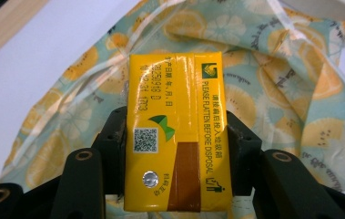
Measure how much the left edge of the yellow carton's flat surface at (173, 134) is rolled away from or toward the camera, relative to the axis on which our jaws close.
away by 2°
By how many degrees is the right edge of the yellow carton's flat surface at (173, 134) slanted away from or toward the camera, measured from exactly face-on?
away by 4°
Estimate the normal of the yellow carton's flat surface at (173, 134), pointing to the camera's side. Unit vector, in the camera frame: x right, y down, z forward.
x=0.06, y=-0.23, z=-0.97
